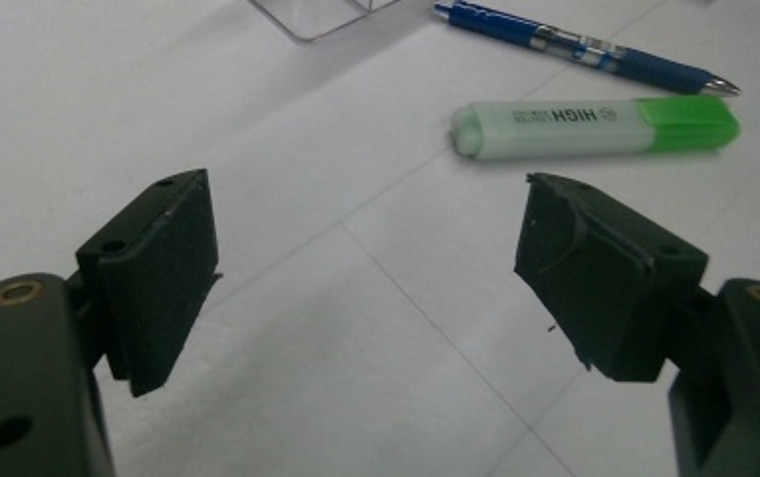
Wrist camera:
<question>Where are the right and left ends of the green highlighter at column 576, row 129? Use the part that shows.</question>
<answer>column 740, row 125 and column 451, row 131</answer>
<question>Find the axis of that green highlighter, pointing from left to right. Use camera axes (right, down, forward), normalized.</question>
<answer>x=0.98, y=-0.05, z=0.19</answer>
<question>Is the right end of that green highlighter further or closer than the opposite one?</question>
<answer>further</answer>
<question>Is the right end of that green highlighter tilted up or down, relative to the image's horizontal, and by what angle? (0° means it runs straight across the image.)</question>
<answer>up by 1 deg</answer>
